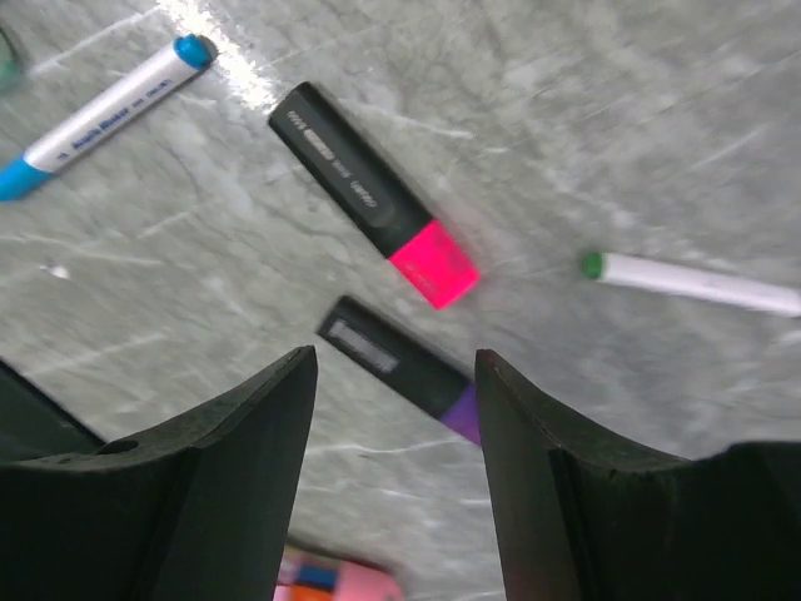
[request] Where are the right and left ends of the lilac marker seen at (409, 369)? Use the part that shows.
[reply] (491, 428) and (330, 311)
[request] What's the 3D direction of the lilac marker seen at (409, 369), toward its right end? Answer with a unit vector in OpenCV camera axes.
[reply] x=0.80, y=0.59, z=0.10
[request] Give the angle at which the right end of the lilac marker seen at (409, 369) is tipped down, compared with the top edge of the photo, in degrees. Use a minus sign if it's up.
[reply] 36
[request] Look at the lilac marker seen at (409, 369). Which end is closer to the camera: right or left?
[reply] left
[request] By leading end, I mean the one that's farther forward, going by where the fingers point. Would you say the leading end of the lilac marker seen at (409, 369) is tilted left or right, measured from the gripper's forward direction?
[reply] left
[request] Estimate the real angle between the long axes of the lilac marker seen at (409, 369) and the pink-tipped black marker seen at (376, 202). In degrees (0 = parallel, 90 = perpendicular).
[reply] 12 degrees
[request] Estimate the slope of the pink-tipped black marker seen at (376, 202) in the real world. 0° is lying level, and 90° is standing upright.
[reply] 2 degrees
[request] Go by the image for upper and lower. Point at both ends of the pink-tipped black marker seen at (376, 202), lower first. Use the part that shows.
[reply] (461, 296) and (283, 99)
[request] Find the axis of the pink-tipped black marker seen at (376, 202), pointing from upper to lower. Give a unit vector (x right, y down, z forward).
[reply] x=0.67, y=0.72, z=0.19
